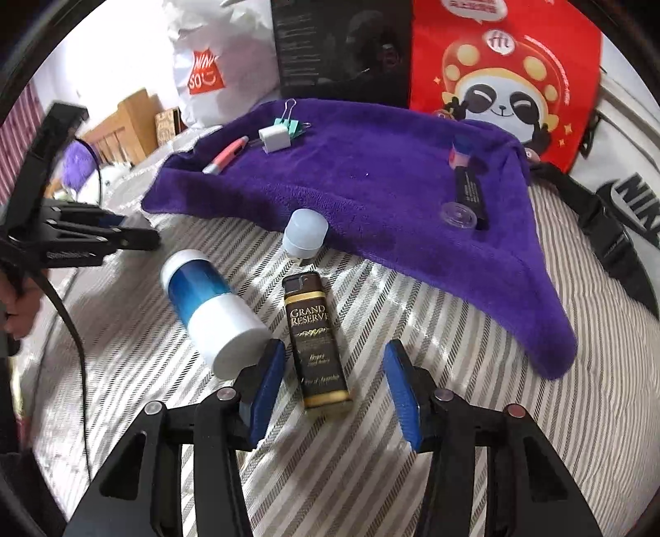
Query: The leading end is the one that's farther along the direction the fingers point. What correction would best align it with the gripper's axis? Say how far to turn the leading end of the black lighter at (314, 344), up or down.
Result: turn it down by 40°
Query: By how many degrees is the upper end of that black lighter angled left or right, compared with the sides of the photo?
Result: left by 11°
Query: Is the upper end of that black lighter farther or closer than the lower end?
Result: farther
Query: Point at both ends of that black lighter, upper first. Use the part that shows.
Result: (301, 273) and (328, 414)
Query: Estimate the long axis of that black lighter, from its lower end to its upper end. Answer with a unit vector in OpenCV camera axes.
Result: x=-0.20, y=-0.77, z=0.61
